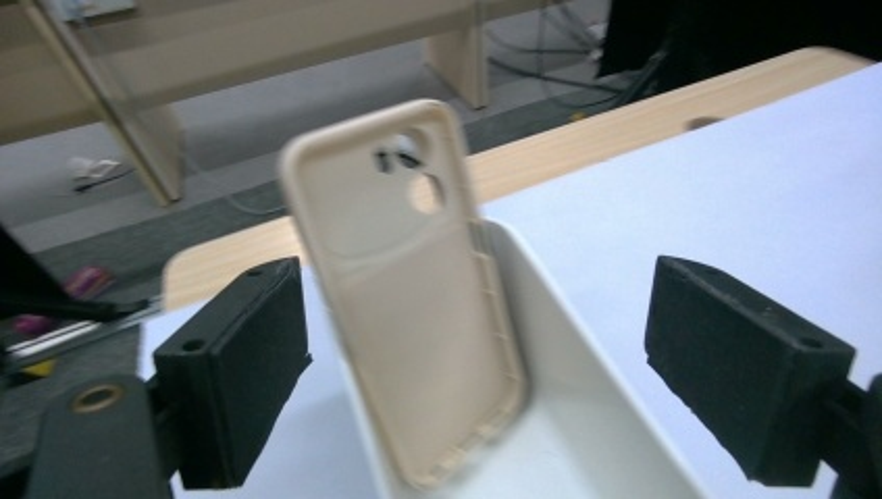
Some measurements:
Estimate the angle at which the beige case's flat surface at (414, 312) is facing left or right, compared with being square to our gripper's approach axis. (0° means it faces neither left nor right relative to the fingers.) Right by 37°
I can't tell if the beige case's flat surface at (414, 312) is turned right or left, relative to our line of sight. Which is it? Right
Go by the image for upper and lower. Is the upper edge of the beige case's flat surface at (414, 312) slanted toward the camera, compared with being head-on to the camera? Yes
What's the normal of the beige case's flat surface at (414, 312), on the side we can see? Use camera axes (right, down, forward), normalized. x=0.60, y=0.13, z=-0.79
